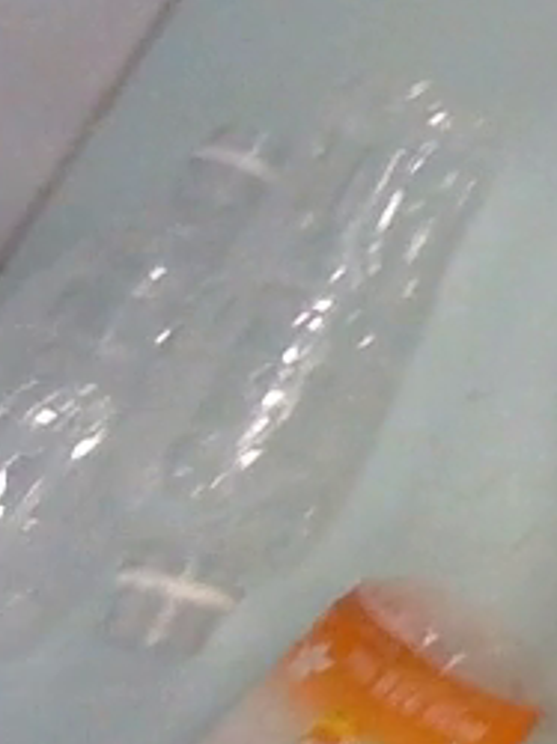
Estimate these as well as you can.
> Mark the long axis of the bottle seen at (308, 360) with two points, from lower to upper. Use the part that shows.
(156, 648) and (445, 97)
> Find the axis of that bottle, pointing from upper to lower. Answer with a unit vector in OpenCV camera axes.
x=-0.38, y=0.88, z=-0.28
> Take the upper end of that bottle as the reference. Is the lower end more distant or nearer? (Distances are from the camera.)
Nearer.
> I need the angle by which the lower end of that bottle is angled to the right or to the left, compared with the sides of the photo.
To the left by 28°.
